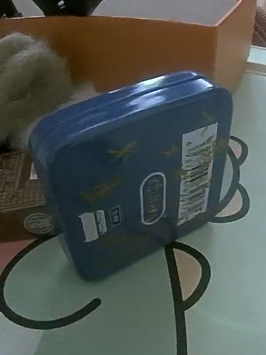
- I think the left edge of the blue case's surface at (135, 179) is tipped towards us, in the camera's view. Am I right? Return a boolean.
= True
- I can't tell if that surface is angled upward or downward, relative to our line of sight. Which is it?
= Downward
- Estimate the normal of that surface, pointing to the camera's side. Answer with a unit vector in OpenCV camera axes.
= (0.45, 0.55, -0.70)
